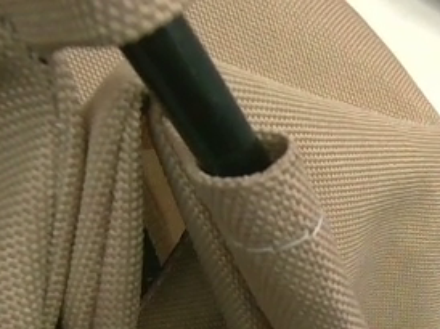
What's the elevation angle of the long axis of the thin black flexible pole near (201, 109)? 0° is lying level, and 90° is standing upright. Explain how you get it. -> Ends: upper (150, 30); lower (246, 180)
Axis, lower to upper (right, down, forward): [-0.50, -0.79, -0.36]
Up: [0.33, -0.41, -0.85]
Result: 28°
